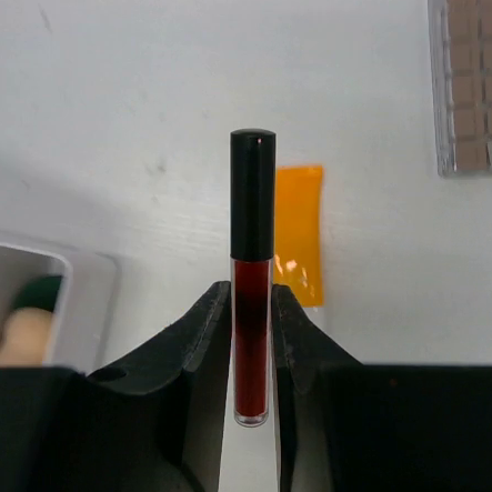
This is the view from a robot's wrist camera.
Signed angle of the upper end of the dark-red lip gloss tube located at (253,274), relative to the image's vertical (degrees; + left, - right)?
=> -1
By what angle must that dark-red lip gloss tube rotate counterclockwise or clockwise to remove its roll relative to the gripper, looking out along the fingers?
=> Turn it counterclockwise by 2 deg
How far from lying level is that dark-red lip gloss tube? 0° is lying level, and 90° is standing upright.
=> 19 deg
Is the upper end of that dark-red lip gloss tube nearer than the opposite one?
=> Yes
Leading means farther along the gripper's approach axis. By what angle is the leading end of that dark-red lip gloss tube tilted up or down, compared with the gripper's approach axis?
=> Up by 56 deg
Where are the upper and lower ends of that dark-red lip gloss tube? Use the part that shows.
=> (257,129) and (249,427)
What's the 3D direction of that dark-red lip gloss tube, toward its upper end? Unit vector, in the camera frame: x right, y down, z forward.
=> x=0.02, y=-0.96, z=-0.29
